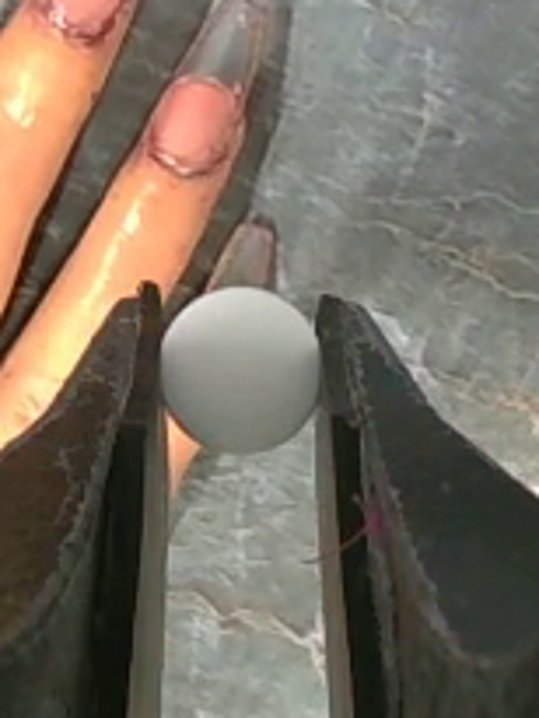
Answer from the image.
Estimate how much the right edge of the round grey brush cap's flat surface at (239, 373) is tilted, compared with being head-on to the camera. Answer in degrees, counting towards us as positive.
4
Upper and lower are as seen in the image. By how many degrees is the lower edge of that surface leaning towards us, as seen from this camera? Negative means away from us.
2
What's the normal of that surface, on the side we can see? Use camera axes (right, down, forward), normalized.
[-0.06, -0.04, -1.00]
